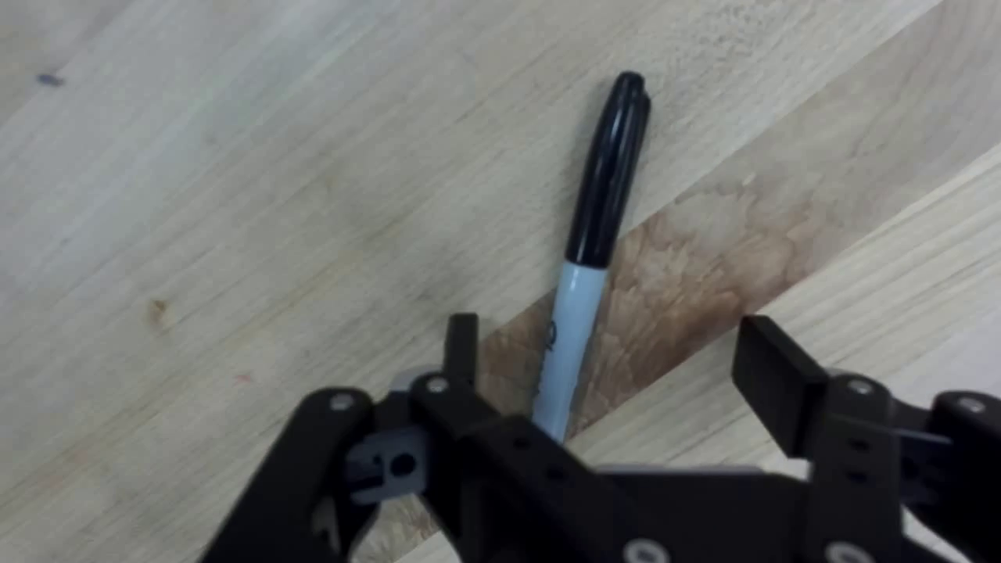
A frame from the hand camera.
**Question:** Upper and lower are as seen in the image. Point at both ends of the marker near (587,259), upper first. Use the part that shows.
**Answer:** (633,72) and (544,437)

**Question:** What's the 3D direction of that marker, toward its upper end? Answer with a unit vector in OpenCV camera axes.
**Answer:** (0.20, -0.95, -0.22)

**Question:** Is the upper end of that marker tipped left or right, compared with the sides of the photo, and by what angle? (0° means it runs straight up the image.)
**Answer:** 14 degrees right

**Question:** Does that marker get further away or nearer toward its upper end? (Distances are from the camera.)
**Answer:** nearer

